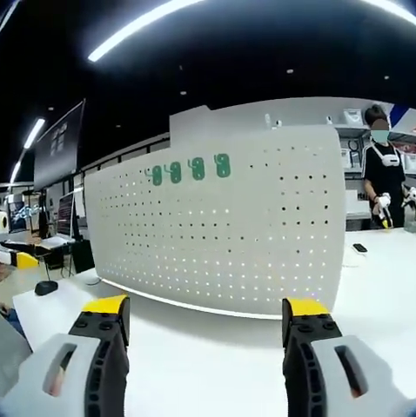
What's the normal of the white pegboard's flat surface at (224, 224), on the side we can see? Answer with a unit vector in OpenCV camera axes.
(-0.39, 0.09, -0.92)
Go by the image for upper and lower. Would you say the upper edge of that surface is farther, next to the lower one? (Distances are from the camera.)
nope
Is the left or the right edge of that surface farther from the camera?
left
